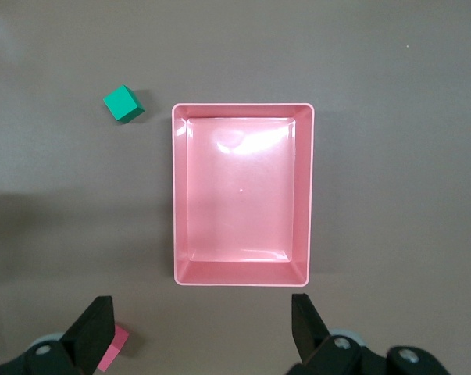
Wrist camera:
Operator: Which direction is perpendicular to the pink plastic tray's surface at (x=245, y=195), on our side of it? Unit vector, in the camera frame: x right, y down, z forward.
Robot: x=0.01, y=0.10, z=-1.00
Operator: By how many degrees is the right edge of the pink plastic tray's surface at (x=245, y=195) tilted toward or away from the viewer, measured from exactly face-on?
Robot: Away from the viewer by 2°
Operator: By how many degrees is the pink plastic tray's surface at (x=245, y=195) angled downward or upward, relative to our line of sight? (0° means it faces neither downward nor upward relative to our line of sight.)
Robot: Downward by 7°
